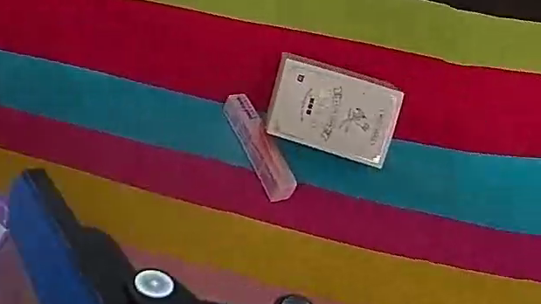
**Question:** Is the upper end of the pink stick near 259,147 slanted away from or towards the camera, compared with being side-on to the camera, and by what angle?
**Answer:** away from the camera by 33°

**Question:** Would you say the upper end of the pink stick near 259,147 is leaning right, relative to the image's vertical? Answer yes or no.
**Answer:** no

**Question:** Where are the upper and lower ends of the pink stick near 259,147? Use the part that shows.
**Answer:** 229,96 and 286,200

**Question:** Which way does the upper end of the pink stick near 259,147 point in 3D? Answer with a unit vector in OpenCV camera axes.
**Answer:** x=-0.46, y=-0.71, z=0.53

